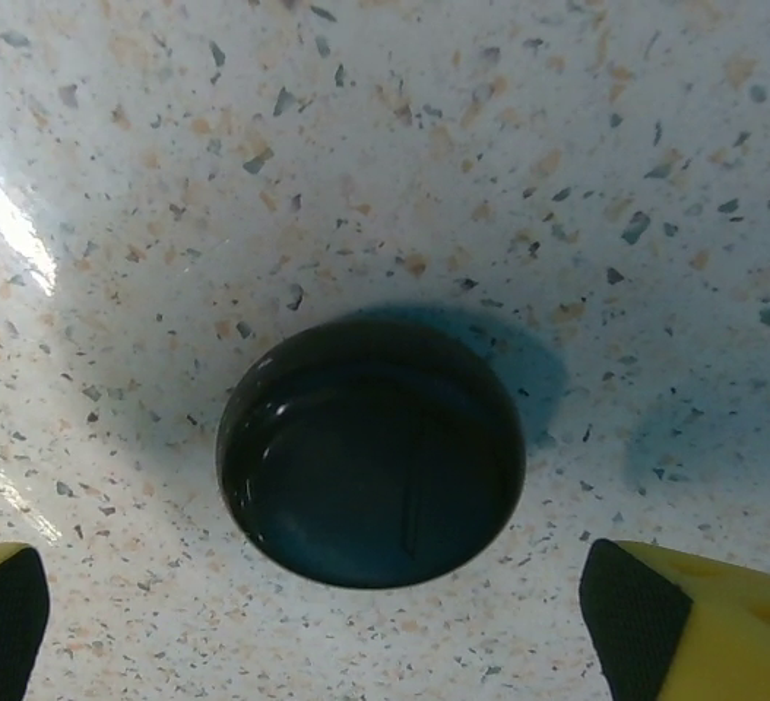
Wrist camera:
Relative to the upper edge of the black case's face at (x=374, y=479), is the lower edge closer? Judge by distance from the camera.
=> No
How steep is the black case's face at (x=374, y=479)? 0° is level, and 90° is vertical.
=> 5 degrees
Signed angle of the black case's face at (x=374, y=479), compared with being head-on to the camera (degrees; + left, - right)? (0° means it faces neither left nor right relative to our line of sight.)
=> -2
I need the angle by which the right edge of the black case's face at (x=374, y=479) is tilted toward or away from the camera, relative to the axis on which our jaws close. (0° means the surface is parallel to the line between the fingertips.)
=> 4 degrees toward
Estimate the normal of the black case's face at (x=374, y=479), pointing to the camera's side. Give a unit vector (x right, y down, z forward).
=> x=0.05, y=0.42, z=-0.91
